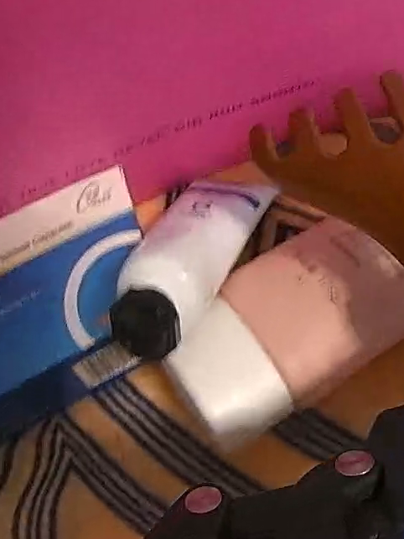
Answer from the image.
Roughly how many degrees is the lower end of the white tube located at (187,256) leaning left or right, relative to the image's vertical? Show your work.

Ends: lower (121,345); upper (260,173)
Result: Left by 39 degrees

